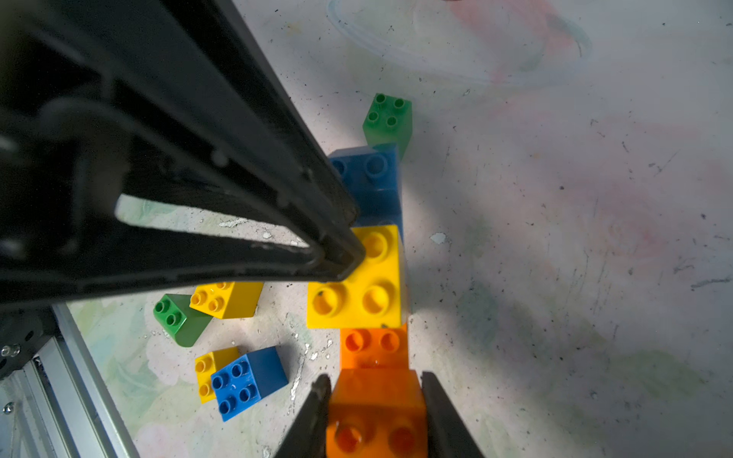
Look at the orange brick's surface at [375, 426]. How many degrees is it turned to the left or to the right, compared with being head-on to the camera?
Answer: left by 3°
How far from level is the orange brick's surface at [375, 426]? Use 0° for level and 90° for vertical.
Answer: 5°
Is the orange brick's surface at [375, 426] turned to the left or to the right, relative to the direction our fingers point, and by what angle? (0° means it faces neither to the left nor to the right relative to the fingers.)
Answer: left by 5°
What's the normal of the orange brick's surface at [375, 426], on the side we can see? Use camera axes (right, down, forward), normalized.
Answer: [-0.08, -0.30, -0.95]
